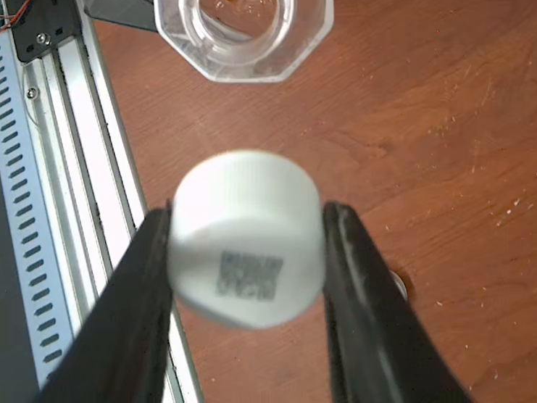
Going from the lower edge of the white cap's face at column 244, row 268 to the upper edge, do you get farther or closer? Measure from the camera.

Closer

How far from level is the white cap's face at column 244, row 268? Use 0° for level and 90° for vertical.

32°

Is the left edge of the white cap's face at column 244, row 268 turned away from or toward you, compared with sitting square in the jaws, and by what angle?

Toward me by 1°

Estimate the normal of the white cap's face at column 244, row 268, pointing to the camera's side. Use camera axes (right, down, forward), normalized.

x=0.03, y=0.57, z=-0.82

